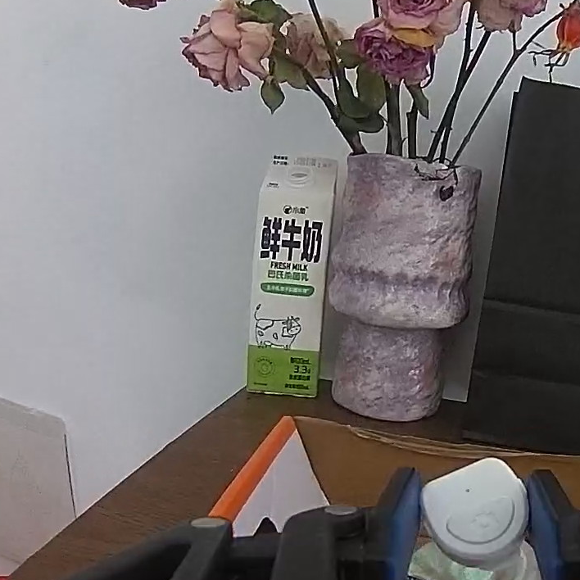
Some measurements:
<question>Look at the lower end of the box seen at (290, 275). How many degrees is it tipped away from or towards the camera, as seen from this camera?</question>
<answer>8 degrees away from the camera</answer>
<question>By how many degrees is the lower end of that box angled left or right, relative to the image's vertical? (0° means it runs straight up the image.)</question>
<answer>4 degrees left</answer>
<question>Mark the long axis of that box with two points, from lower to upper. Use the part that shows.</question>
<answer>(284, 395) and (301, 155)</answer>
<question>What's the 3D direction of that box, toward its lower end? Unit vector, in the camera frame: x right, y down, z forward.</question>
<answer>[-0.06, 0.98, 0.16]</answer>
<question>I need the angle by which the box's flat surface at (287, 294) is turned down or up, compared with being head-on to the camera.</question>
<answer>10 degrees down</answer>
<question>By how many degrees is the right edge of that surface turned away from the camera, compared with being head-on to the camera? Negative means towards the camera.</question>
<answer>-8</answer>
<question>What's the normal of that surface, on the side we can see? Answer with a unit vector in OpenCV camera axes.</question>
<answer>[-0.13, 0.16, -0.98]</answer>
